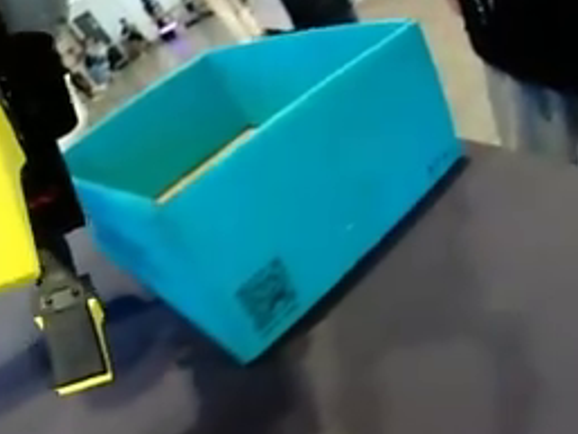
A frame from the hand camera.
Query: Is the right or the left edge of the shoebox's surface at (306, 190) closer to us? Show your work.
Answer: Normal (right, down, forward): [0.63, 0.19, -0.75]
Result: The left edge
